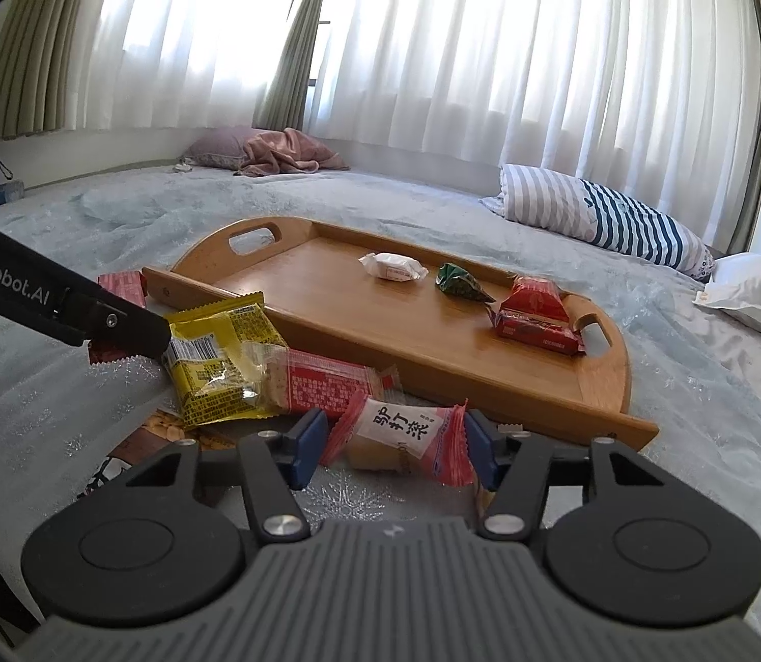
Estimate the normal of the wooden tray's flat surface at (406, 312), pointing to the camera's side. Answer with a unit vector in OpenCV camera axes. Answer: x=0.16, y=-0.86, z=-0.48
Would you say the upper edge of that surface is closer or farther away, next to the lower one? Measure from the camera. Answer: farther away
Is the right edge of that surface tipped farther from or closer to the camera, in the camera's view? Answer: farther from the camera
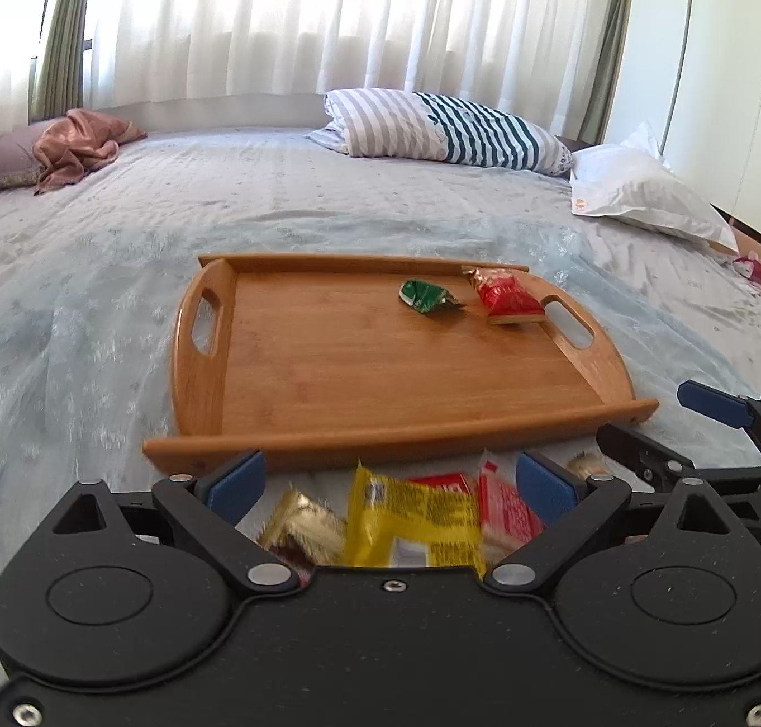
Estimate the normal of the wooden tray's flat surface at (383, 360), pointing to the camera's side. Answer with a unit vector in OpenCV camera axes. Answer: x=0.14, y=-0.77, z=-0.62
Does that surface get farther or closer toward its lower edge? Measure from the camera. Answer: closer
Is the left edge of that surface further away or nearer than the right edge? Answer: nearer
